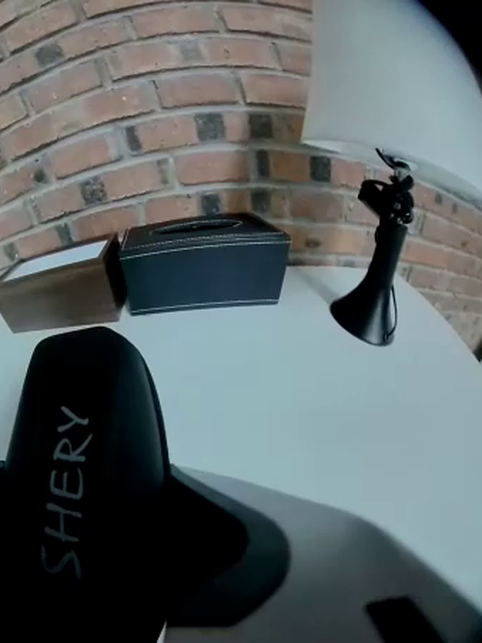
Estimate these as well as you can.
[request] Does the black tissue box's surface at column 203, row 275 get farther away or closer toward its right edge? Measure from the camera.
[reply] Farther away.
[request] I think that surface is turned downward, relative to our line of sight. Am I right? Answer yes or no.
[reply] Yes.
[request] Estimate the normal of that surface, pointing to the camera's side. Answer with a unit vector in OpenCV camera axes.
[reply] x=0.27, y=0.63, z=-0.73
